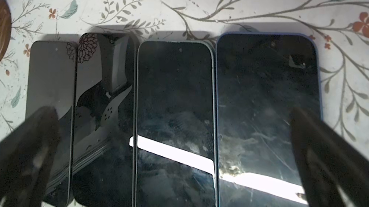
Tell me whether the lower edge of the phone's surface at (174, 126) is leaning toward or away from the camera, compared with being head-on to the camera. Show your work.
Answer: Normal (right, down, forward): (-0.37, 0.26, -0.89)
Result: Away
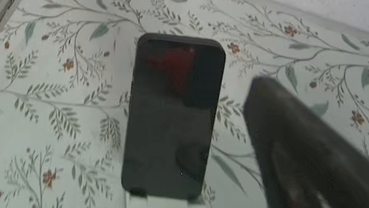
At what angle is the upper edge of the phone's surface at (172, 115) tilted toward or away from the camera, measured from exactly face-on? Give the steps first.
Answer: Normal (right, down, forward): (0.17, 0.65, -0.75)
Result: Toward by 42 degrees
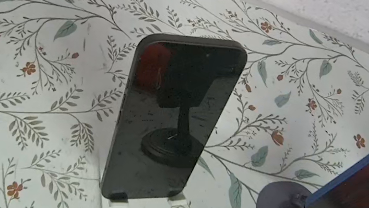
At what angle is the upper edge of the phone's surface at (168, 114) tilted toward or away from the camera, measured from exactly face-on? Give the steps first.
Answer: Normal (right, down, forward): (0.27, 0.67, -0.69)
Result: Toward by 46 degrees
